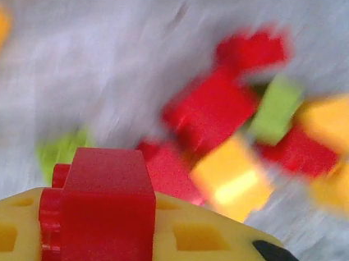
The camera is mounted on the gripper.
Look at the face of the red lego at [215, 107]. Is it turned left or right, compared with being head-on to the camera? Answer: right
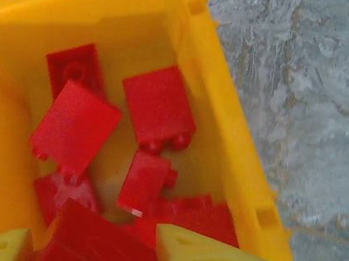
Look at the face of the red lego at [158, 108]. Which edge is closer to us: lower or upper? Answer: lower
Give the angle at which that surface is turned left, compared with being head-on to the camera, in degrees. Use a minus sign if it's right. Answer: -1
